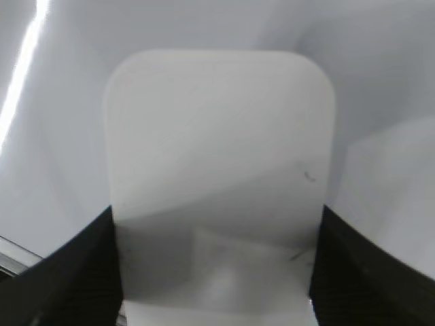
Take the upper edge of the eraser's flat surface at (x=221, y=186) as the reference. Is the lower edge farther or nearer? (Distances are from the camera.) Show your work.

Normal (right, down, forward): [-0.02, 0.34, -0.94]
Result: farther

